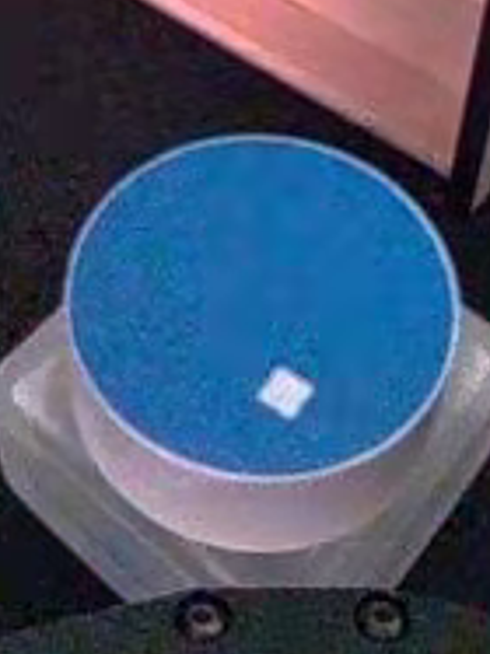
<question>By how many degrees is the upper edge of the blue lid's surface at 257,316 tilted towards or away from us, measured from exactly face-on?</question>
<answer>away from us by 30°</answer>
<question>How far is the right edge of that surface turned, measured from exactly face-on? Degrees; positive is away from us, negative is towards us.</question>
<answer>1</answer>
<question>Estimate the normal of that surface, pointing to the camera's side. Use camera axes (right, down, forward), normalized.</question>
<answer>(0.01, -0.50, -0.87)</answer>
